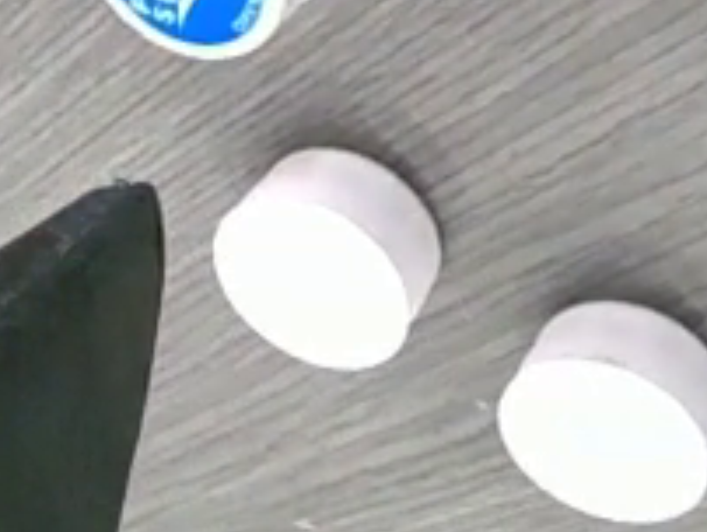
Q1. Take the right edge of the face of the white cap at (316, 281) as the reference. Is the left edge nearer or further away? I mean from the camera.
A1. further away

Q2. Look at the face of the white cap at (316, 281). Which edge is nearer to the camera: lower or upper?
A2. upper

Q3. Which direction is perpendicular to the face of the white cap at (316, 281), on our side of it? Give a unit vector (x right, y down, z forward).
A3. [-0.43, 0.58, -0.69]

